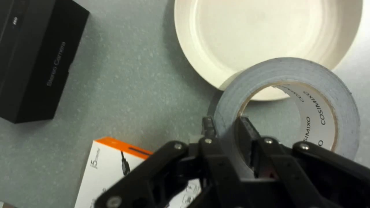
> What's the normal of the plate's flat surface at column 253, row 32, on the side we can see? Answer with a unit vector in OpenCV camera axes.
x=-0.14, y=0.01, z=-0.99
